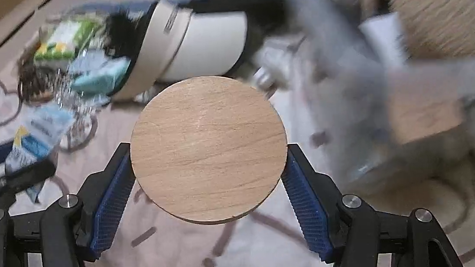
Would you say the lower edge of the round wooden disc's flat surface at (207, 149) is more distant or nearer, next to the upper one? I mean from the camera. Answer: Nearer
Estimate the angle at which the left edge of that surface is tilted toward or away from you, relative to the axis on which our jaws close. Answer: Away by 3°
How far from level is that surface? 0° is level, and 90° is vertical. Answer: 19°
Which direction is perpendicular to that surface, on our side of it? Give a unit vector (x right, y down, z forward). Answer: [0.05, -0.33, -0.94]
